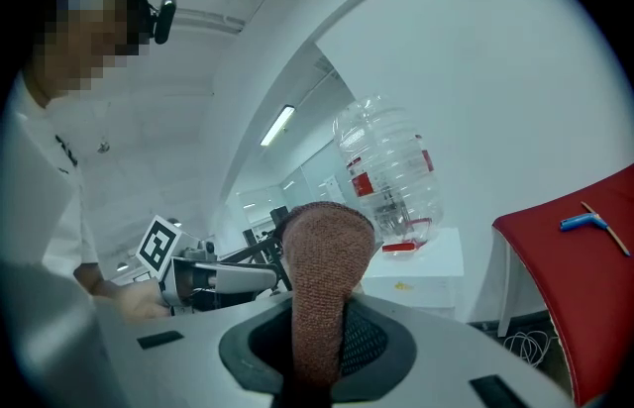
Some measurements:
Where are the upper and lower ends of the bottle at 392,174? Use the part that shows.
356,101 and 417,249

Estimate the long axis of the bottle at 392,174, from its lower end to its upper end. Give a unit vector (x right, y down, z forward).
[-0.40, -0.91, 0.00]

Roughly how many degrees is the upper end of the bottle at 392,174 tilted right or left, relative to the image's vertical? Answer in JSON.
{"direction": "left", "degrees": 22}

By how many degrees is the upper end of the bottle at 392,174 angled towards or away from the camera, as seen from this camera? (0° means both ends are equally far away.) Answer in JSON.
{"direction": "towards", "degrees": 1}

